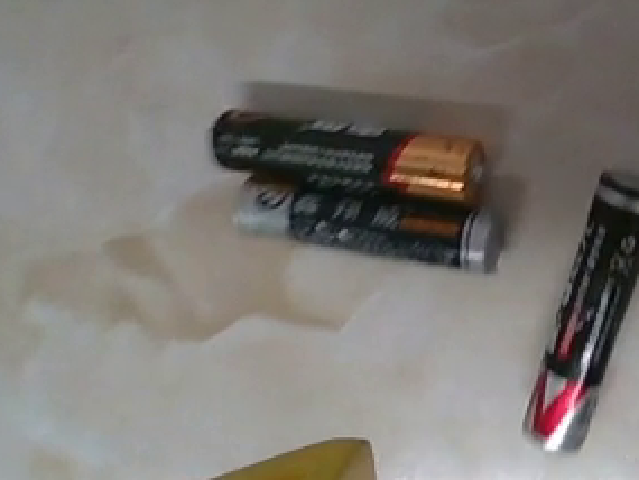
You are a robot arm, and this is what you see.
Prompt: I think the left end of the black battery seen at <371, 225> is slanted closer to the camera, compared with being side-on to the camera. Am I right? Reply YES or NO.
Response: NO

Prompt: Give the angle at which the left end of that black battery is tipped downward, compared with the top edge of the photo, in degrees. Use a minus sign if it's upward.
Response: -10

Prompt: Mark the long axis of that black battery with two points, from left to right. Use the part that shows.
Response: <237, 202> and <499, 246>

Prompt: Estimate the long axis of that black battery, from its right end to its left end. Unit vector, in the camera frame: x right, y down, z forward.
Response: x=-0.89, y=-0.17, z=0.42

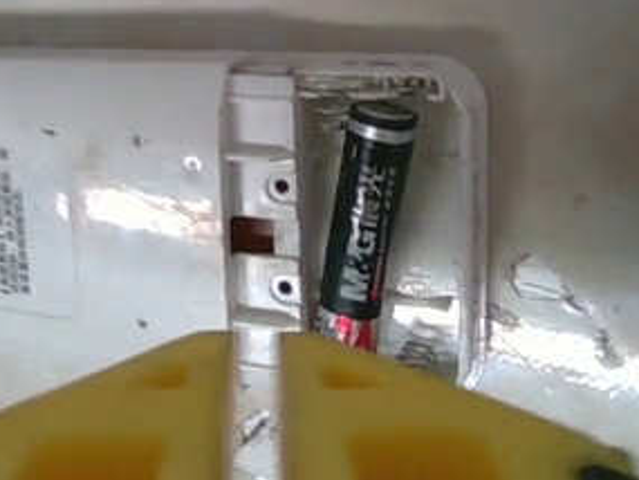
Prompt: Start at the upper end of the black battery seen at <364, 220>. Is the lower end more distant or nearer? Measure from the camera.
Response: More distant.

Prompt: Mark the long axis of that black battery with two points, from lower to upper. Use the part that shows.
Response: <339, 343> and <388, 101>

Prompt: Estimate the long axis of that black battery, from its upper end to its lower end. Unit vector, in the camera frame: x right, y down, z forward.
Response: x=-0.18, y=0.90, z=0.40

